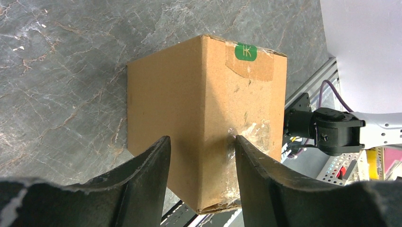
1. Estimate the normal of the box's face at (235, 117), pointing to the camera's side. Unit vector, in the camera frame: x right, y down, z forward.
(0.56, 0.09, -0.82)
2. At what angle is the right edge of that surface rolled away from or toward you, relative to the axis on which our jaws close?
away by 35 degrees
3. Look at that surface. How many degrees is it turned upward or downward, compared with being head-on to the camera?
down by 9 degrees
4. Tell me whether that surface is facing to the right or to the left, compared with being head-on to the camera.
right
